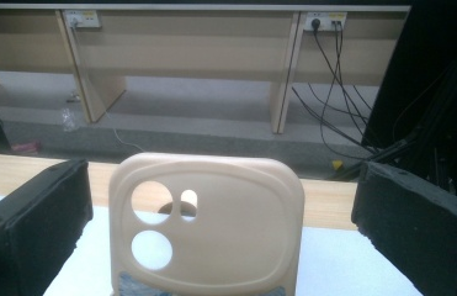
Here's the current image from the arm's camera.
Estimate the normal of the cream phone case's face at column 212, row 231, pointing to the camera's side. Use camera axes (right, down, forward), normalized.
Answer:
(0.03, 0.13, -0.99)
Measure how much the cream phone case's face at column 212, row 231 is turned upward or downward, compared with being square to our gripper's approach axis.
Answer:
Up by 10°
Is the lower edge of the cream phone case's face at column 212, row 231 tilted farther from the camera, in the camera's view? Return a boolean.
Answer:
True
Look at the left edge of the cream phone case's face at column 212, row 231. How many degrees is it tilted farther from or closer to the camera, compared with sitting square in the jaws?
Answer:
Farther by 5°
